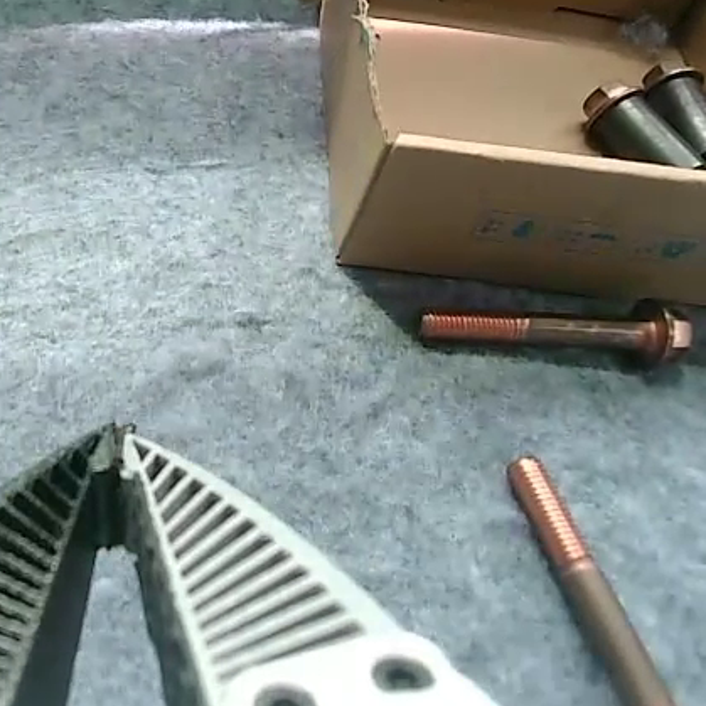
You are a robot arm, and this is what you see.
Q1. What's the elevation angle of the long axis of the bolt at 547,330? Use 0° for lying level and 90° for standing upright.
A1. 4°

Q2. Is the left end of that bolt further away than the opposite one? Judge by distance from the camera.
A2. Nope

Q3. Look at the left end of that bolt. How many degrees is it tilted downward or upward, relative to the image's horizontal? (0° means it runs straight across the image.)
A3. Upward by 2°

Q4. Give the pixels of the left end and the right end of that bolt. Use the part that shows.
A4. 420,325 and 692,336

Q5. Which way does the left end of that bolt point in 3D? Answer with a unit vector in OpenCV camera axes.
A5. x=-0.97, y=-0.04, z=-0.23

